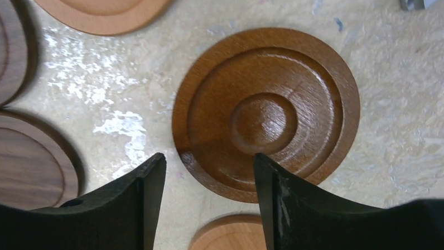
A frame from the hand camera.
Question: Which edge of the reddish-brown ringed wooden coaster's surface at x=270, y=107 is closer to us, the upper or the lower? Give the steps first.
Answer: Normal (right, down, forward): [0.00, 0.38, -0.92]
Result: Upper.

